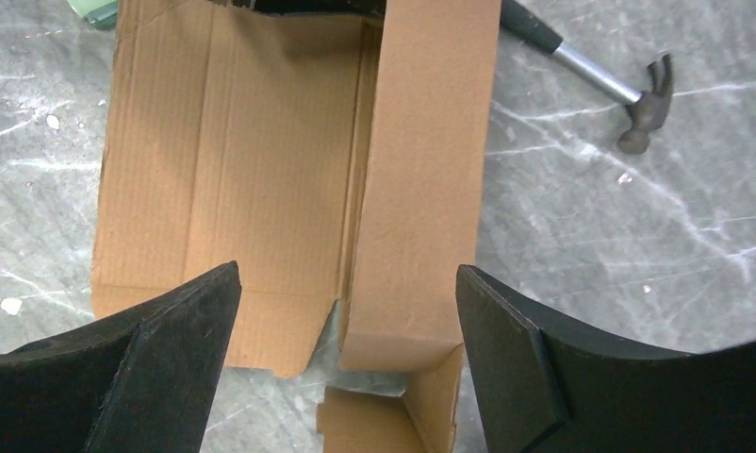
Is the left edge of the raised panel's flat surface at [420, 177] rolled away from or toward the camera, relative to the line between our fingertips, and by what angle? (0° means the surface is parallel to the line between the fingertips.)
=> 7 degrees toward.
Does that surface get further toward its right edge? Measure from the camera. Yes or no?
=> Yes.
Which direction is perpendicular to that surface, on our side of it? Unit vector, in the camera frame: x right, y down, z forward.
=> [0.15, -0.03, -0.99]
